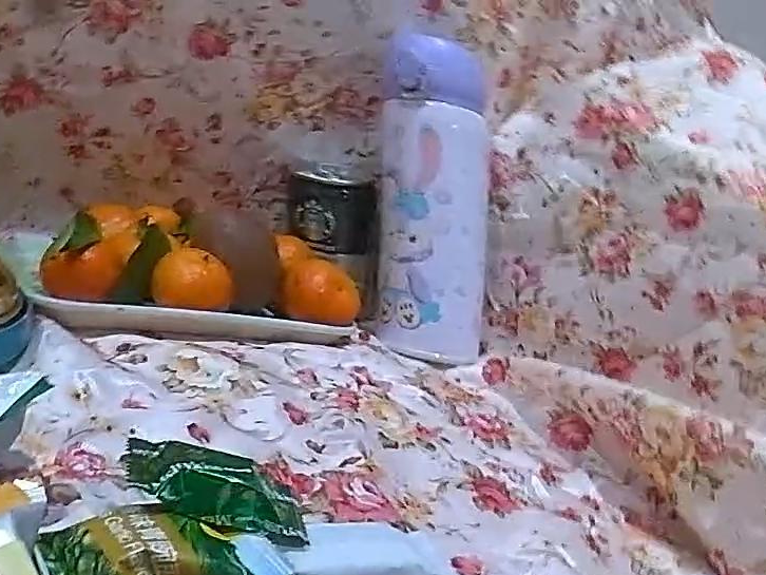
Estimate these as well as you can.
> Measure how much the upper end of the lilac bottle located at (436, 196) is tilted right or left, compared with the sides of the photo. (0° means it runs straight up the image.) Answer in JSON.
{"direction": "right", "degrees": 2}
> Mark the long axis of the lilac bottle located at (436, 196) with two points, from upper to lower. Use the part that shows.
(433, 35) and (424, 360)
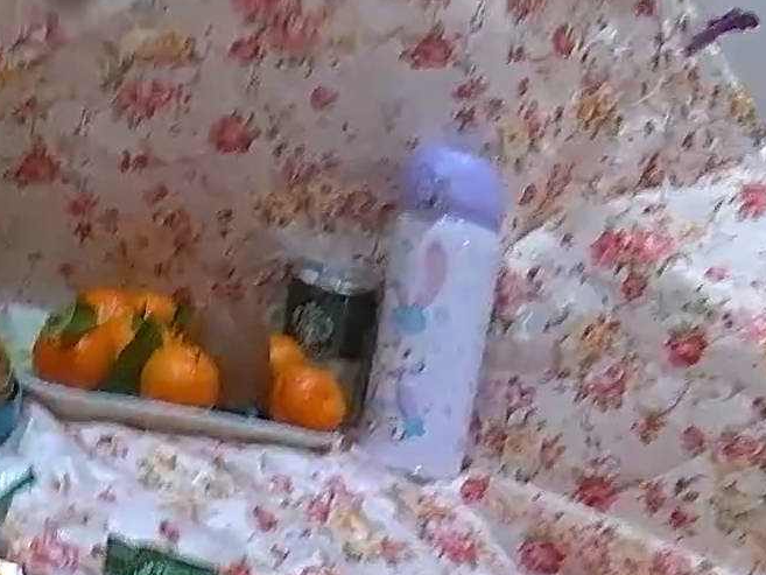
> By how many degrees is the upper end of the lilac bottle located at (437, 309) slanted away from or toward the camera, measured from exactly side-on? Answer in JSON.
{"direction": "away", "degrees": 2}
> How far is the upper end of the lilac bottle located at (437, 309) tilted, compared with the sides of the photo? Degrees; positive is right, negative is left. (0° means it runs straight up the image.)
9
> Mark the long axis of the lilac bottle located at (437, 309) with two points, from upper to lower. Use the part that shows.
(458, 146) and (406, 473)
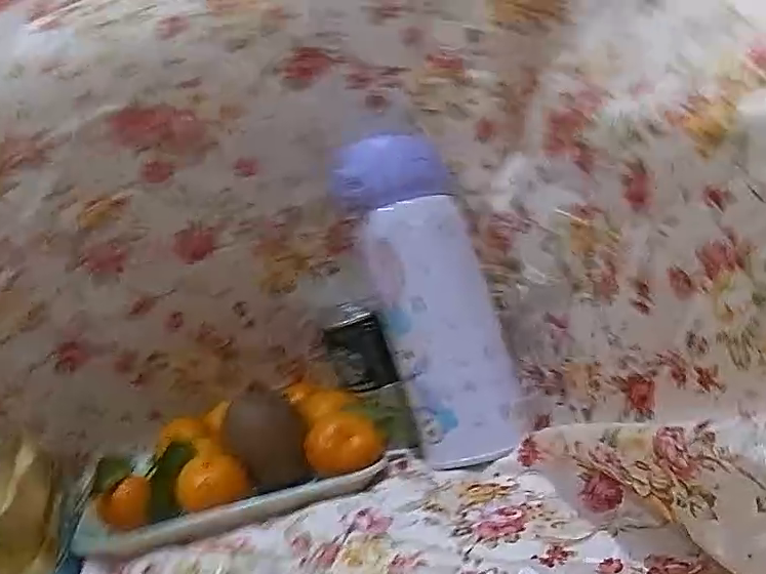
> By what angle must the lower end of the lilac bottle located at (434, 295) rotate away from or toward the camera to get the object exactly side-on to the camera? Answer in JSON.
{"turn": "away", "degrees": 3}
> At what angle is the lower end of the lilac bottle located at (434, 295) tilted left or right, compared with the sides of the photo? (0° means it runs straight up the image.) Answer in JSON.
{"direction": "right", "degrees": 19}
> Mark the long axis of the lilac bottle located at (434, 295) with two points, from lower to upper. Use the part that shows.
(487, 461) and (373, 135)
